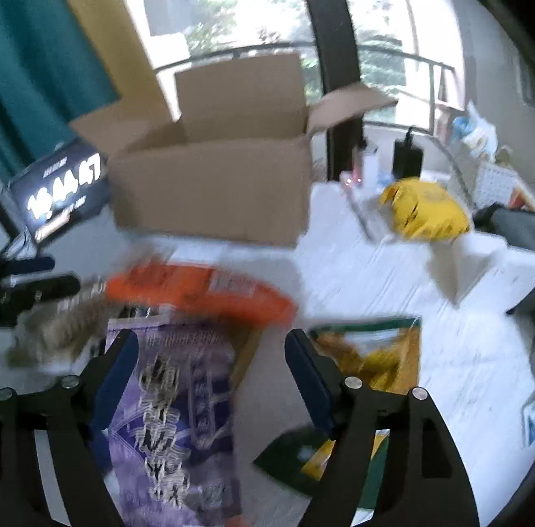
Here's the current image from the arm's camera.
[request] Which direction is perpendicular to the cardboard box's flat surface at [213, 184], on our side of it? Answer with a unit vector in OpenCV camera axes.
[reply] (-0.20, 0.42, -0.89)
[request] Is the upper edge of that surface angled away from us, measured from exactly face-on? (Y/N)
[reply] N
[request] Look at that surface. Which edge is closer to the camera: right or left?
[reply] right
